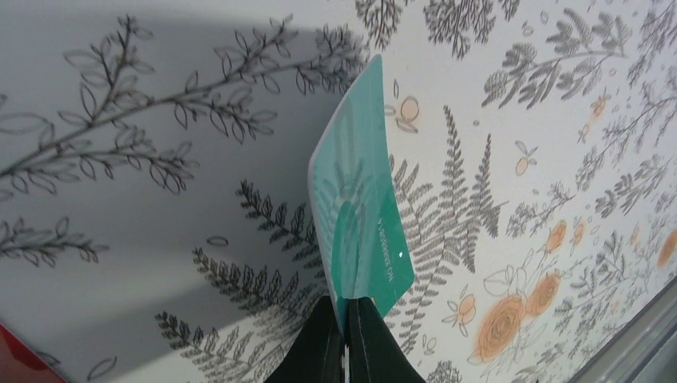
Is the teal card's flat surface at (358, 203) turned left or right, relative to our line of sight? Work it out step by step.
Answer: Normal (right, down, forward): (0.61, 0.23, -0.76)
Result: right
